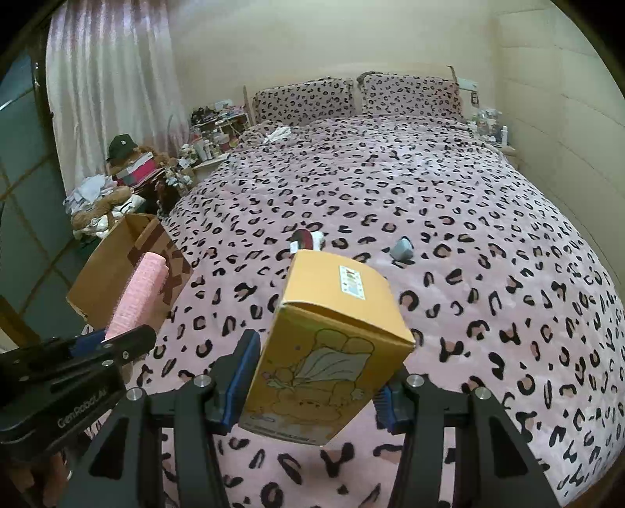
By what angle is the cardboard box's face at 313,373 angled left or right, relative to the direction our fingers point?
3° left

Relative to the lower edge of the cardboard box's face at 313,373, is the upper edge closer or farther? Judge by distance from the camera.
closer

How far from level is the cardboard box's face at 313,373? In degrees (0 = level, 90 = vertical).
69°

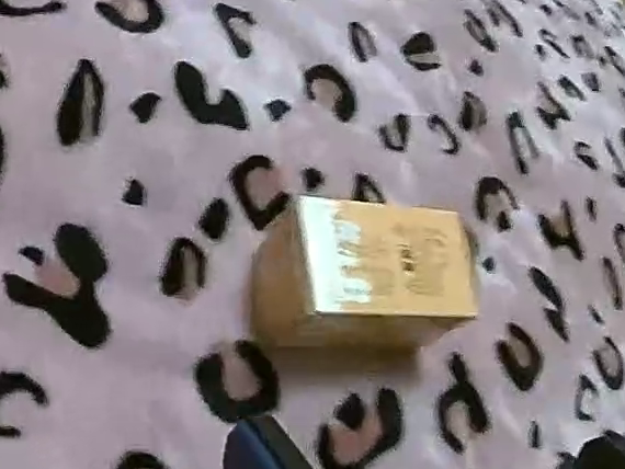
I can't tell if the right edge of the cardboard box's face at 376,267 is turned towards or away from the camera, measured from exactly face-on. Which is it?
away

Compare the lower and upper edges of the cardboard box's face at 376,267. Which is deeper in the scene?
upper

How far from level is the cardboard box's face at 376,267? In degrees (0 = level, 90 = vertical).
4°

